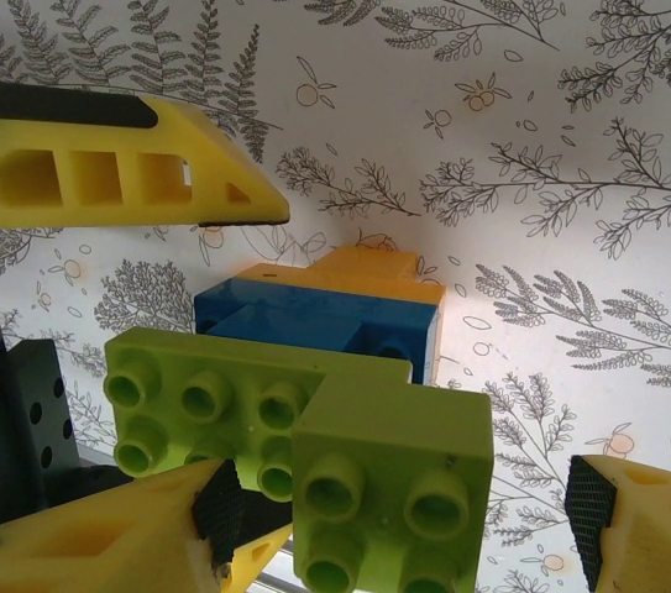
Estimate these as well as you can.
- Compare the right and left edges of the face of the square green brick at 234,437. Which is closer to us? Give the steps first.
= Normal (right, down, forward): x=-0.24, y=0.27, z=-0.93
Result: Right
